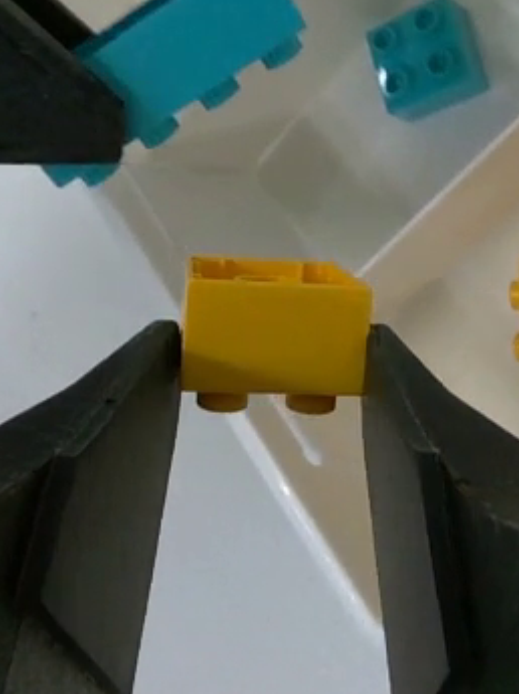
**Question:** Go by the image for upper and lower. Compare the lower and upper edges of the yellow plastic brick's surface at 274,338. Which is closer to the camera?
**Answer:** upper

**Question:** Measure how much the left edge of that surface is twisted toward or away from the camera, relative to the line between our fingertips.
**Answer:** 6° toward

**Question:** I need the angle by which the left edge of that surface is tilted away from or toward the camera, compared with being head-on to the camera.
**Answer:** 4° toward

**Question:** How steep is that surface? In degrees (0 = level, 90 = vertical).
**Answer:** 39°

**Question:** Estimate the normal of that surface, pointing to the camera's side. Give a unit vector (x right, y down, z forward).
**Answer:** (0.05, 0.20, -0.98)

